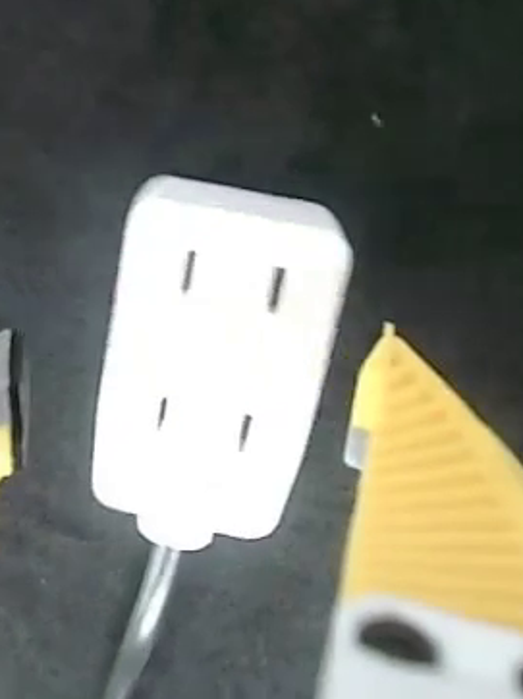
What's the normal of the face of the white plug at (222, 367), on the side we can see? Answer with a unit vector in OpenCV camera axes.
(0.02, 0.39, -0.92)
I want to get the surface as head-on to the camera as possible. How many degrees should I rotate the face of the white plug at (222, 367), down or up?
turn it 24 deg up
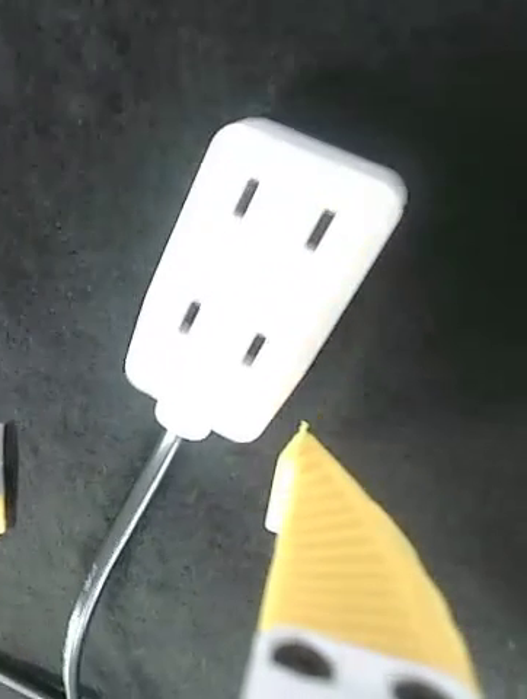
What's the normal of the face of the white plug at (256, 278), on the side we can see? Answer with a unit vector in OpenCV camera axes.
(-0.22, 0.33, -0.92)
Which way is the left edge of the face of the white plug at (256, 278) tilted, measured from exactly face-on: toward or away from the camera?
away
